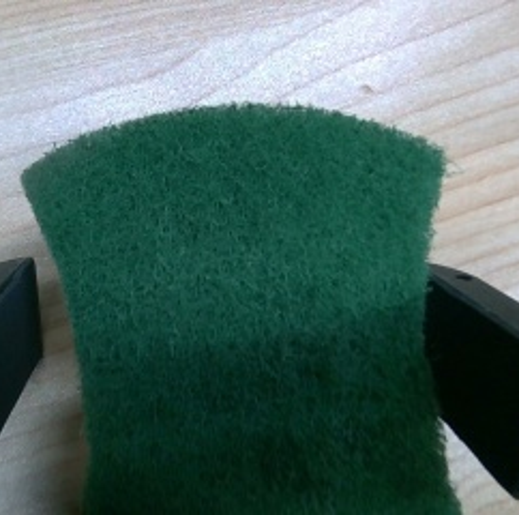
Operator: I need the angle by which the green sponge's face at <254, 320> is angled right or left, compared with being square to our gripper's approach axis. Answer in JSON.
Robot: {"direction": "right", "degrees": 1}
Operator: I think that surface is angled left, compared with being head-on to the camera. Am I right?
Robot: Nope.
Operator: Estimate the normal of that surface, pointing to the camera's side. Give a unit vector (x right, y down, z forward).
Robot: [0.20, -0.10, -0.97]
